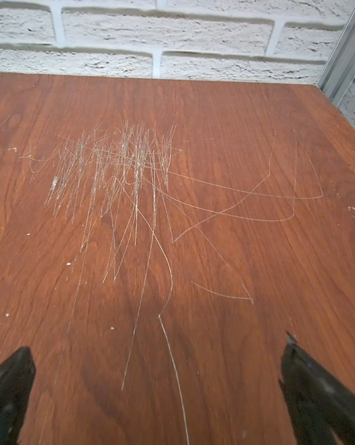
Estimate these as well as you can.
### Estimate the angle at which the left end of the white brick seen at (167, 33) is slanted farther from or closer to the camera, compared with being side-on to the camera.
closer by 6 degrees

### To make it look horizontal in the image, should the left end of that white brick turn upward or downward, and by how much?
turn it down by 4 degrees

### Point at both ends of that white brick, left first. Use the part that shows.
(64, 26) and (268, 41)

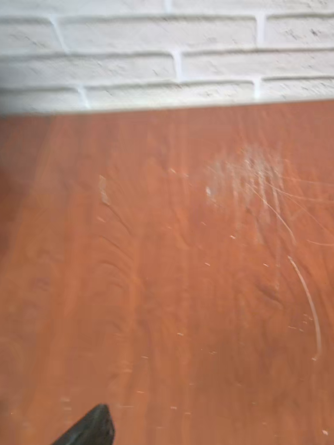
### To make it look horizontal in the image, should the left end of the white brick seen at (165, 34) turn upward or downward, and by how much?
turn it up by 2 degrees

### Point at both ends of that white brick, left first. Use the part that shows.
(62, 37) and (256, 31)

